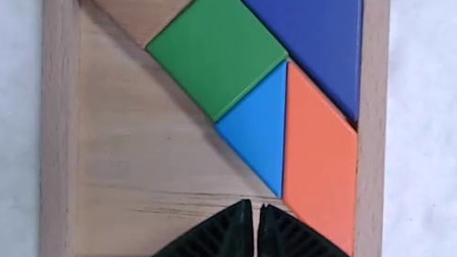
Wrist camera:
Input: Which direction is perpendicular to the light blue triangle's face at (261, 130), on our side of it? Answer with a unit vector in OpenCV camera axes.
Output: (-0.11, -0.03, -0.99)
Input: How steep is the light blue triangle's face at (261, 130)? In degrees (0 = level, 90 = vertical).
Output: 1°
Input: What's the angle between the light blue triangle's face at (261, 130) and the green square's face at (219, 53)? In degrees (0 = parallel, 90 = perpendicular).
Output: 3°
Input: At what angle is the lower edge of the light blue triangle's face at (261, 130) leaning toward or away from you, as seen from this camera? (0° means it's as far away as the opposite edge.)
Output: toward by 1°
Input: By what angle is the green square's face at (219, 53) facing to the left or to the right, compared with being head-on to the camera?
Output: left by 9°
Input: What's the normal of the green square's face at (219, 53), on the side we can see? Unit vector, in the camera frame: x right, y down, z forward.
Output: (-0.14, -0.05, -0.99)
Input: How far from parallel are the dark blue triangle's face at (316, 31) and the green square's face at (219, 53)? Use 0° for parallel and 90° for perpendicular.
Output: 3°
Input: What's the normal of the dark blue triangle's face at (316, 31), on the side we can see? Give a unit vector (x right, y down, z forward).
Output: (-0.09, -0.06, -0.99)
